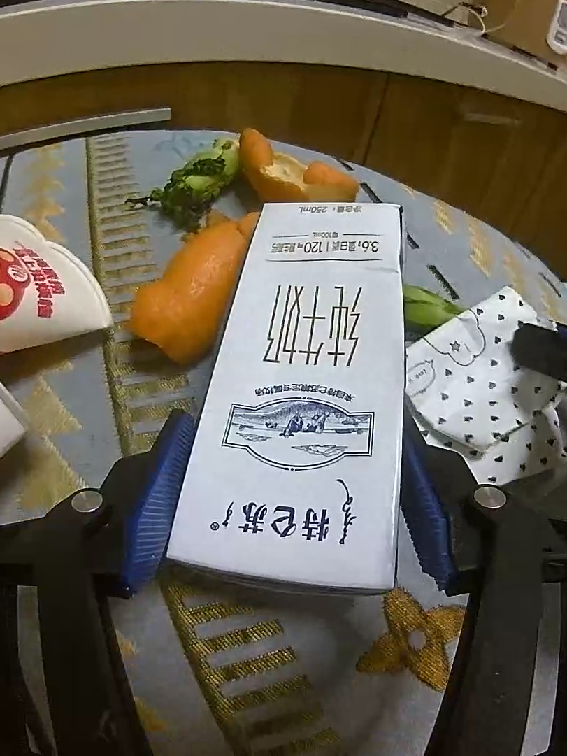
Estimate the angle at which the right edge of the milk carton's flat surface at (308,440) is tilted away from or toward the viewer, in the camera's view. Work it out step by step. Normal (right, down, forward): (-0.12, -0.52, -0.85)
Result: Toward by 5°
